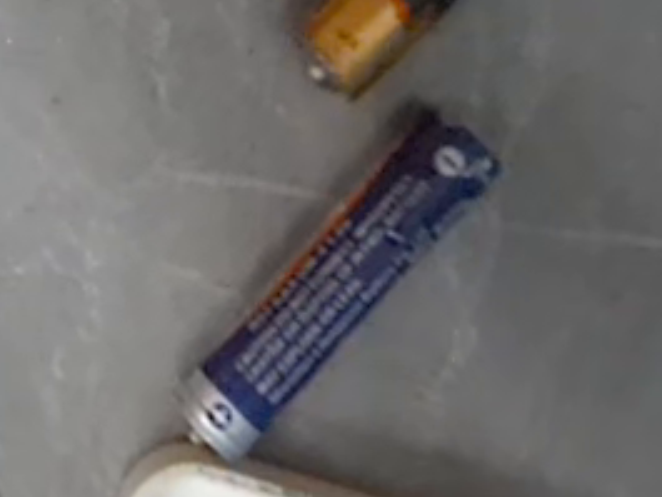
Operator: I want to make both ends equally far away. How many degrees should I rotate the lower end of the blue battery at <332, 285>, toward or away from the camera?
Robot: 0°
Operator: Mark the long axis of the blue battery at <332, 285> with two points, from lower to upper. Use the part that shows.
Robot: <196, 439> and <469, 130>
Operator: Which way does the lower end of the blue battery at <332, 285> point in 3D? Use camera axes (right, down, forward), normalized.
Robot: x=-0.68, y=0.73, z=-0.02
